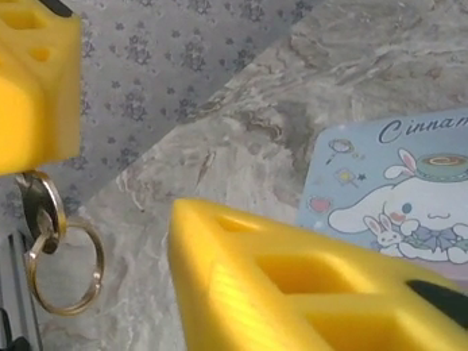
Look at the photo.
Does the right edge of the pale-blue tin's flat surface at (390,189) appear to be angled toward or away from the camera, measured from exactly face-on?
toward
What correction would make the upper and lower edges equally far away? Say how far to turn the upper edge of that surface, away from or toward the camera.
turn it 40 degrees toward the camera
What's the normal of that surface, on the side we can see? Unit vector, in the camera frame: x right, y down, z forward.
x=-0.50, y=-0.62, z=-0.60
